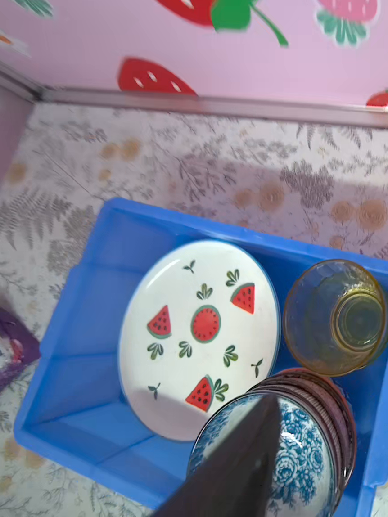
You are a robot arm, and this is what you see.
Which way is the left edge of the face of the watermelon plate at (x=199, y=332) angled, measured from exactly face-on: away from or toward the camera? away
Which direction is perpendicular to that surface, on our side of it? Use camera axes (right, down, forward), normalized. x=-0.66, y=-0.19, z=-0.73
